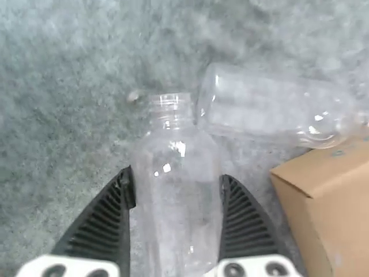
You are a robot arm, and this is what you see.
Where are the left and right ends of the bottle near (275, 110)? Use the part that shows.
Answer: (199, 95) and (366, 127)
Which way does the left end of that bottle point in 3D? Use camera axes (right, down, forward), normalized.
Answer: x=-0.98, y=-0.17, z=-0.09
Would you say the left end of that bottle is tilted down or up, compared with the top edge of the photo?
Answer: up
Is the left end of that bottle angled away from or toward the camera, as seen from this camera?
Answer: toward
